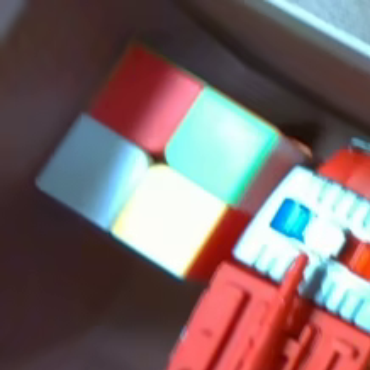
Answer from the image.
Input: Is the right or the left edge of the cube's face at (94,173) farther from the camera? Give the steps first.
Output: Normal (right, down, forward): [-0.52, -0.22, -0.83]
Result: the left edge
